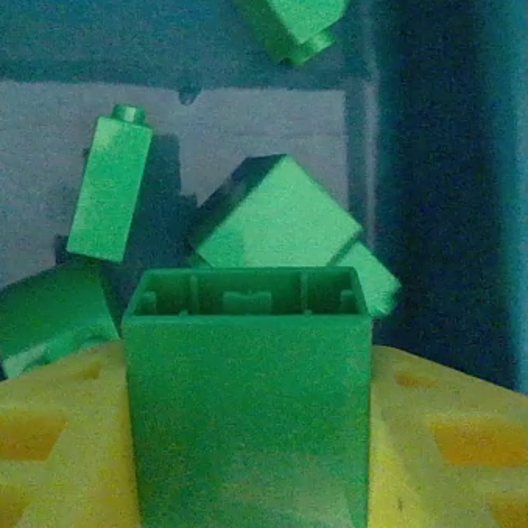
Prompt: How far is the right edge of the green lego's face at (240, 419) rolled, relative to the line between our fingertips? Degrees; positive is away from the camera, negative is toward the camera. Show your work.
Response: Normal (right, down, forward): [-0.06, 0.35, -0.93]
Line between the fingertips: [1.00, 0.00, 0.01]
Result: -4

